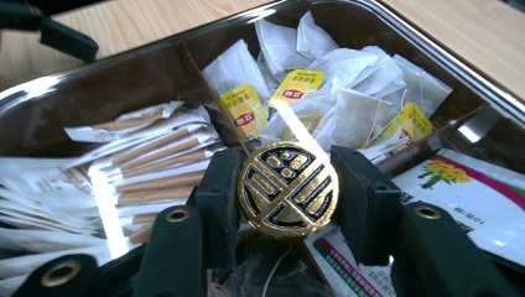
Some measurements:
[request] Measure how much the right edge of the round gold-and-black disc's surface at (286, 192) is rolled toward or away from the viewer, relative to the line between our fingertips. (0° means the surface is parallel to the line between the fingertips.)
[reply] 4 degrees toward the viewer
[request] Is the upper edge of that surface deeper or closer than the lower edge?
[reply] deeper
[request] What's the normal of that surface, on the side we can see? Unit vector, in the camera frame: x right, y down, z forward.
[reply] (-0.06, -0.52, -0.85)
